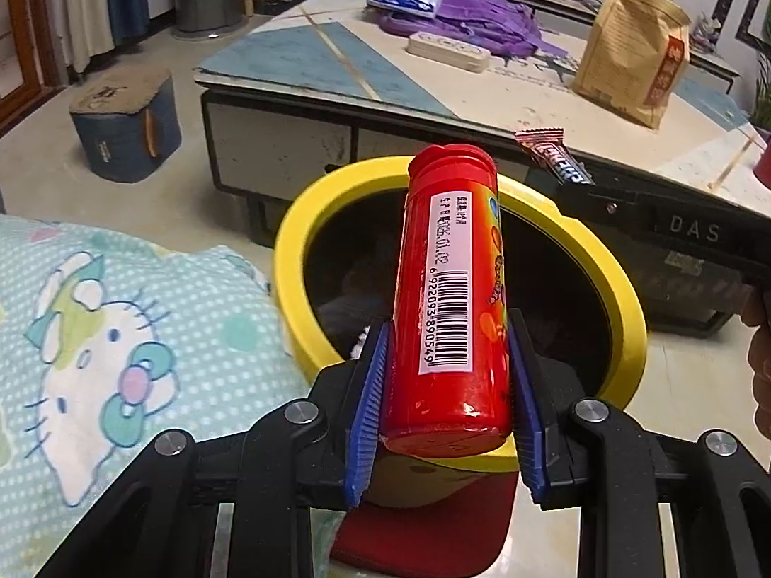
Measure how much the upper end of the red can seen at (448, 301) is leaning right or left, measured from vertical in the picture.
Right by 3°
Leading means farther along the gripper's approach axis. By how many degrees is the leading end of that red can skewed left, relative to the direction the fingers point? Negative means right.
-4
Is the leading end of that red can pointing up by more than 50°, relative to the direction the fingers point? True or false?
False
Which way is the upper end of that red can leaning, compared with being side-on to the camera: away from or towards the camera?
Away from the camera
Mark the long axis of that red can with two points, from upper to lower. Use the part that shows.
(456, 144) and (439, 458)
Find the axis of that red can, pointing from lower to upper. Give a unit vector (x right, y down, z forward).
[0.13, -0.85, 0.52]
